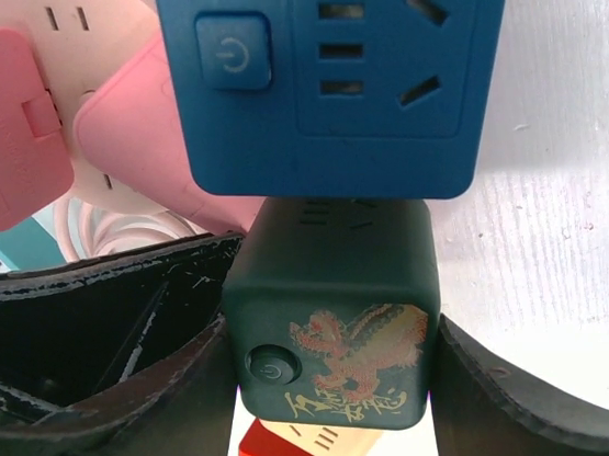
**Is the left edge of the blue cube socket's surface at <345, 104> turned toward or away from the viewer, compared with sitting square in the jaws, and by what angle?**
3 deg away

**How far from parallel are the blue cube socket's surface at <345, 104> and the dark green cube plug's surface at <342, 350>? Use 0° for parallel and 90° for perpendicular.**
4 deg

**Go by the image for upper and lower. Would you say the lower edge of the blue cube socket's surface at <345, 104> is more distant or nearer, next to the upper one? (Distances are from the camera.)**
more distant

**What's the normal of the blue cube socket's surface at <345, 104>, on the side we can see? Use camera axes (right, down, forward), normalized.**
[-0.12, 0.48, -0.87]

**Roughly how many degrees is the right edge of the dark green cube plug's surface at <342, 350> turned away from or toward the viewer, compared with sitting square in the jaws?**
5 deg toward

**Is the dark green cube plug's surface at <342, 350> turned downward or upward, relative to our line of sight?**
down

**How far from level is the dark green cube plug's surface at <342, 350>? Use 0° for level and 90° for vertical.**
16 deg

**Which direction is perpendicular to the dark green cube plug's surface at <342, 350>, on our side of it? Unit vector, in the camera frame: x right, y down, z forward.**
[-0.16, 0.42, -0.89]

